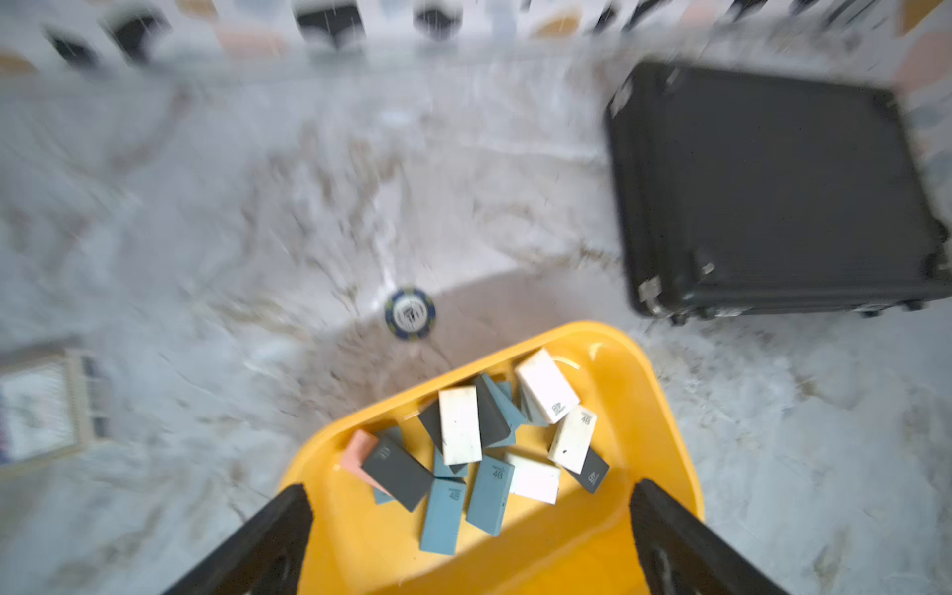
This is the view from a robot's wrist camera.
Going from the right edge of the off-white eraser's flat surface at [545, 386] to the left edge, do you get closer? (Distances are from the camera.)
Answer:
Yes.
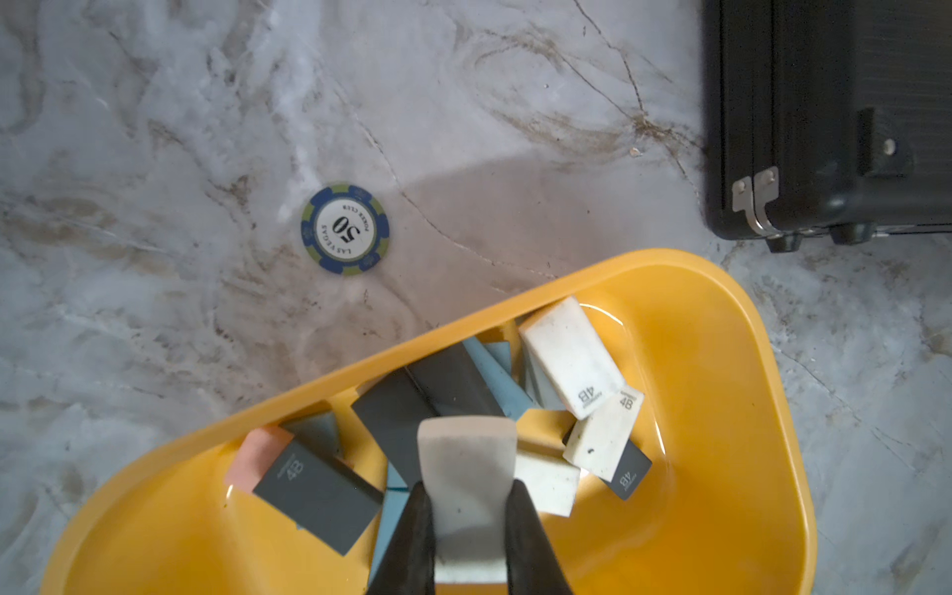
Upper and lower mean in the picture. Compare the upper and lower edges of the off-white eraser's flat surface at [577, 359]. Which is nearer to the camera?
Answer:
The upper edge.
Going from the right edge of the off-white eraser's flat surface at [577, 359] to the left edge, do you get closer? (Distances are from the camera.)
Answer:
Yes.
